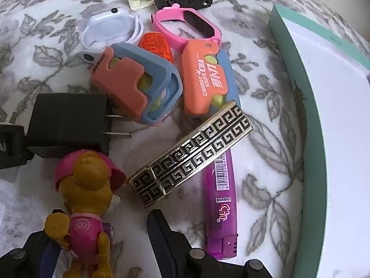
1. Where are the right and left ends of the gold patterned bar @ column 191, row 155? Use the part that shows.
column 244, row 112 and column 136, row 196
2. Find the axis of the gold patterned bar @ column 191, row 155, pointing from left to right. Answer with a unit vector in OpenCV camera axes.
x=0.79, y=-0.60, z=0.09
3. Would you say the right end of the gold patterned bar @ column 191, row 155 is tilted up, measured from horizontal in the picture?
yes
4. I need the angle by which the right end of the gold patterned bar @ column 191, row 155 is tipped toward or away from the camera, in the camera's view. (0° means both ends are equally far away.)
5 degrees away from the camera
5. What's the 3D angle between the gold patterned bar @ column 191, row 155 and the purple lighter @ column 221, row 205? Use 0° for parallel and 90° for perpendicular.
58 degrees
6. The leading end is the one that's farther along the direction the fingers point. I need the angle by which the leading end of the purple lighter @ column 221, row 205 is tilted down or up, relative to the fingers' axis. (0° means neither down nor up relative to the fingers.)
59 degrees up
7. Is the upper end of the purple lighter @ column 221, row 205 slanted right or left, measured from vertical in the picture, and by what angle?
1 degree left
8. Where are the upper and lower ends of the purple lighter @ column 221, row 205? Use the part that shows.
column 217, row 150 and column 220, row 259
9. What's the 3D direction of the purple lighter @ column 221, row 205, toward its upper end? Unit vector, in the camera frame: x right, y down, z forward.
x=-0.08, y=-0.93, z=0.36
